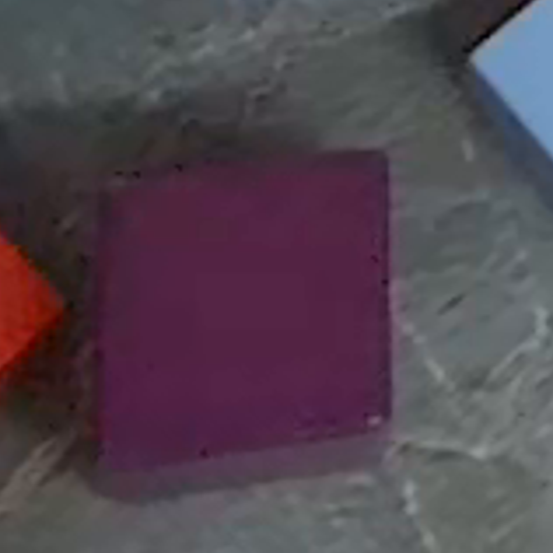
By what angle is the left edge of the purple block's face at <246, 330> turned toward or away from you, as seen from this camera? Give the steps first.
Normal (right, down, forward): [0.00, -0.19, -0.98]
Result: 0°.

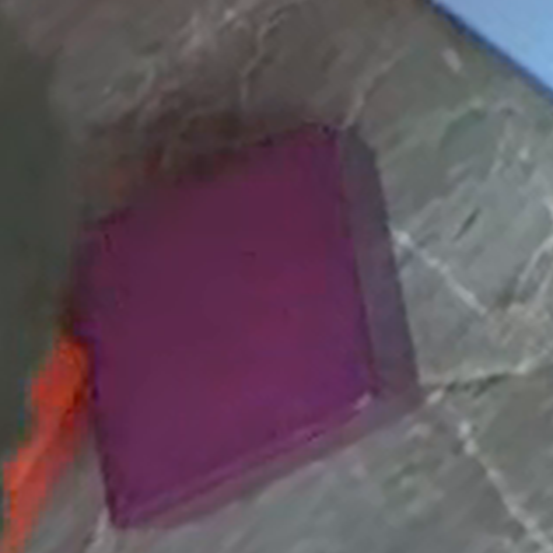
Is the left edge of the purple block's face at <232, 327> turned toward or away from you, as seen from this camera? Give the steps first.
Normal (right, down, forward): [-0.22, -0.08, -0.97]
Result: Away from me.

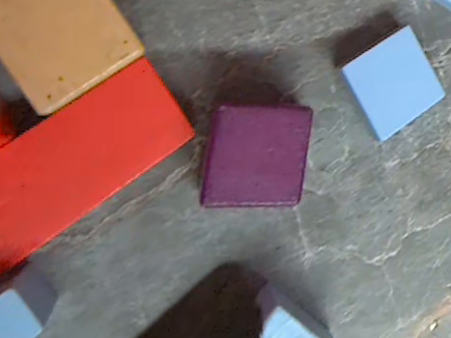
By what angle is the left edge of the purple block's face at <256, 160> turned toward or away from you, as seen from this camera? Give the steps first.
Normal (right, down, forward): [0.06, 0.13, -0.99]
Result: Toward me by 5°.

